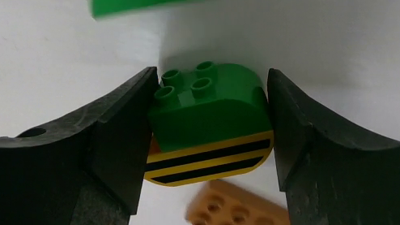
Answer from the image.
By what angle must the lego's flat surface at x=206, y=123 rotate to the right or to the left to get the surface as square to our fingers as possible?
turn it to the left by 4 degrees
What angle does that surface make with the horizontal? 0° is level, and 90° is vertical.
6 degrees
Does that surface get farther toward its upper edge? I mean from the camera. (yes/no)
no
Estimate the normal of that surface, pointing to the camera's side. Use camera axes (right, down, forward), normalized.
(-0.01, 0.58, -0.82)
